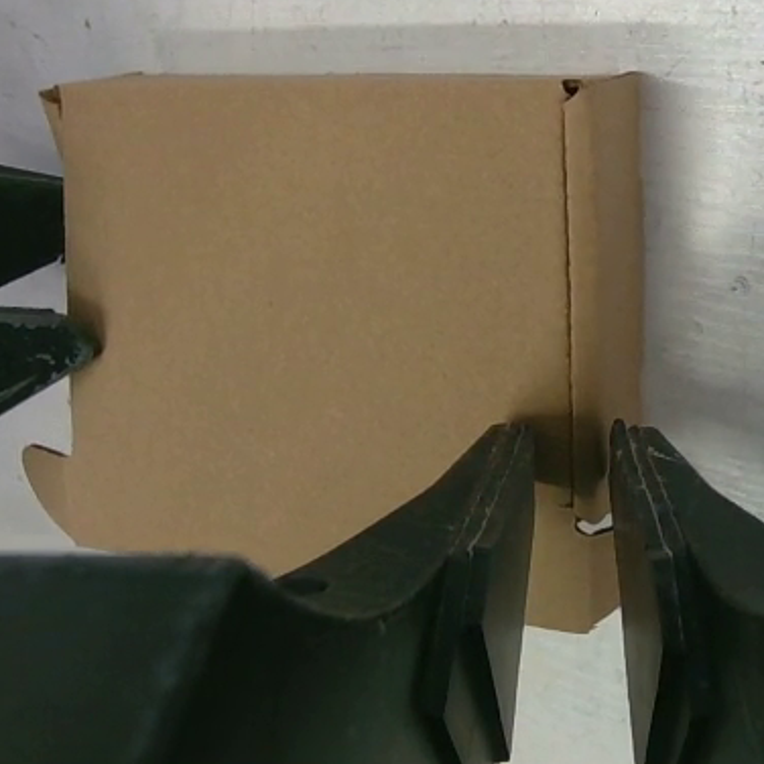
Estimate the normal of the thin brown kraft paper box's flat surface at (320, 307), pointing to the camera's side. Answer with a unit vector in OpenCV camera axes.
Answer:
[-0.54, 0.30, -0.79]
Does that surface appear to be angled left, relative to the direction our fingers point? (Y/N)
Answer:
Y
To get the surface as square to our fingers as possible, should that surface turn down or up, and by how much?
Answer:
turn it down by 36 deg
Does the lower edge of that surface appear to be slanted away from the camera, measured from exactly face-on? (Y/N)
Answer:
Y
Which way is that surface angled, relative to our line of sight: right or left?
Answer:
left
